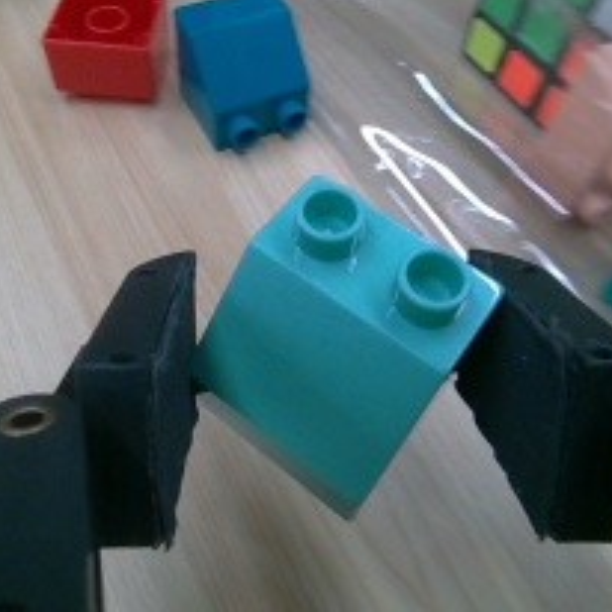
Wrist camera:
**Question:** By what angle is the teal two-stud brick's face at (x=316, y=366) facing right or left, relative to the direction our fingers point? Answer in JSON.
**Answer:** {"direction": "left", "degrees": 31}

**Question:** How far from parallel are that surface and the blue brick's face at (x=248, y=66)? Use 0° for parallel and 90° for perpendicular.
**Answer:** 48°

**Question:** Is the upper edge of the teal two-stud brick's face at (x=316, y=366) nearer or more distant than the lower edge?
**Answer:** Nearer

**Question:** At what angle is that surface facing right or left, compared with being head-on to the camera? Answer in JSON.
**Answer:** {"direction": "left", "degrees": 27}

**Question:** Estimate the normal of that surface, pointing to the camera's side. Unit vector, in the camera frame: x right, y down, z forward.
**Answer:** (-0.46, 0.13, -0.88)

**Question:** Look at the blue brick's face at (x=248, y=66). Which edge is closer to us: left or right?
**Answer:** The left edge

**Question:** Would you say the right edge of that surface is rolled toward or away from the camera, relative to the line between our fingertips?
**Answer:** Away

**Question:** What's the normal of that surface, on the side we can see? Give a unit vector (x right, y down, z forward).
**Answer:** (0.36, 0.19, -0.91)

